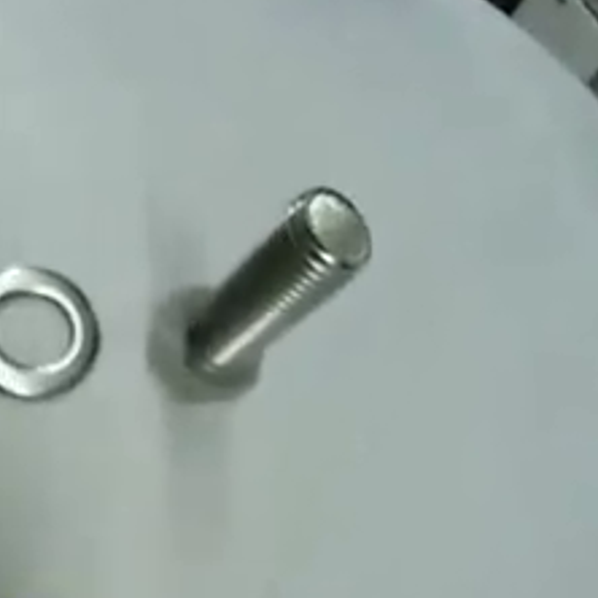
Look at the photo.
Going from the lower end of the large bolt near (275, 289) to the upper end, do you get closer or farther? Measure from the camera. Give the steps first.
Ends: upper (354, 205); lower (191, 369)
Axis, lower to upper (right, down, forward): [0.57, -0.48, -0.67]
Result: Closer.

